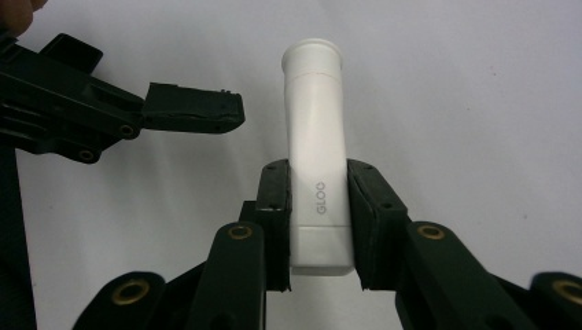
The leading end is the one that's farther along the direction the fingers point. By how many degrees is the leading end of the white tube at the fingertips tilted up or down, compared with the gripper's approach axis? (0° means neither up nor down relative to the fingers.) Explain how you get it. Ends: upper (x=309, y=39); lower (x=324, y=274)
Axis, lower to upper (right, down, forward): x=-0.02, y=-0.92, z=0.39
Fingers: x=-0.01, y=-0.31, z=0.95
Result: 49° up
